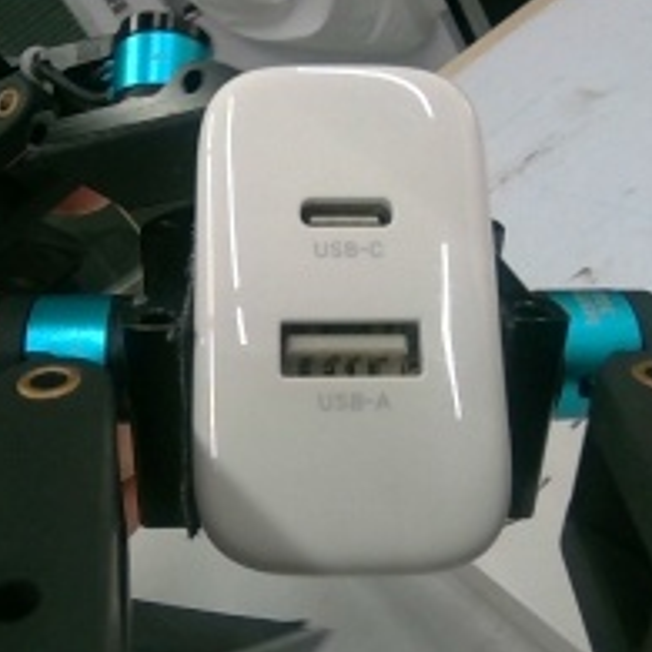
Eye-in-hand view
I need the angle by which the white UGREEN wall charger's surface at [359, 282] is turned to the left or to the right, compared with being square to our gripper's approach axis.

to the right by 2°

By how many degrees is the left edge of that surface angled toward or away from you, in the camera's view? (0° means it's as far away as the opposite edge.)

toward me by 11°

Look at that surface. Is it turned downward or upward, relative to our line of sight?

upward

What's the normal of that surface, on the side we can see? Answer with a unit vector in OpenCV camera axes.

(0.14, -0.17, -0.98)

